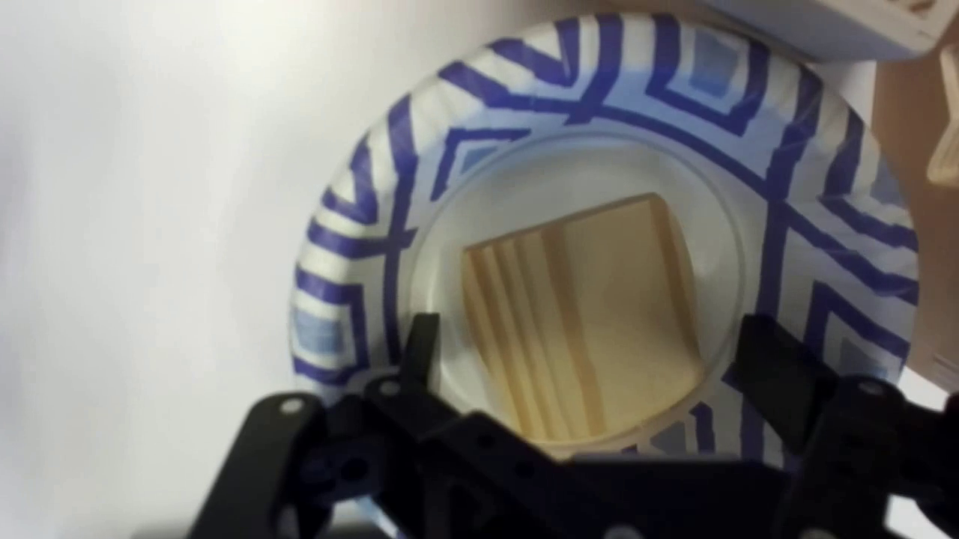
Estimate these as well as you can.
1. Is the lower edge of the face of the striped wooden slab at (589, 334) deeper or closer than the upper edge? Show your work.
Normal (right, down, forward): [0.02, 0.20, -0.98]
Result: deeper
